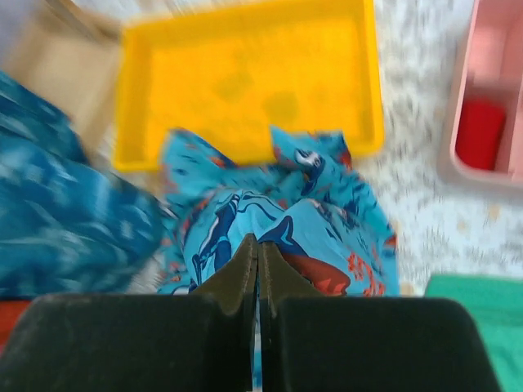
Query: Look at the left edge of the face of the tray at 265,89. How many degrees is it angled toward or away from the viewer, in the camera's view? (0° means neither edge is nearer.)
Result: Away from the viewer by 14 degrees
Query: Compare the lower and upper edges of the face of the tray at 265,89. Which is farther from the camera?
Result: The upper edge
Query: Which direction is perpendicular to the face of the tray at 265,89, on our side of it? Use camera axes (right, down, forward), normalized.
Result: [-0.23, -0.18, -0.96]
